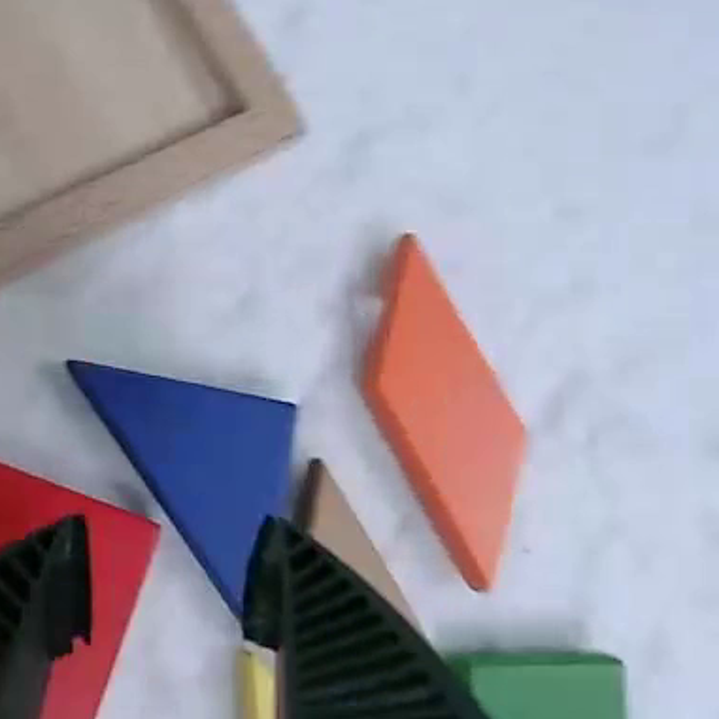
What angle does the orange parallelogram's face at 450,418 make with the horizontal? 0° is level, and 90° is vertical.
5 deg
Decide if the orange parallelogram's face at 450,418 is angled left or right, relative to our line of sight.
right
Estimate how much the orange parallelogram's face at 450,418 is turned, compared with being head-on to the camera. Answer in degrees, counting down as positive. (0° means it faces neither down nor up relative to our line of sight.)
-8
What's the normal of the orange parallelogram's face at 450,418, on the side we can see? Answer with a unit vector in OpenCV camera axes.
[0.46, -0.18, -0.87]
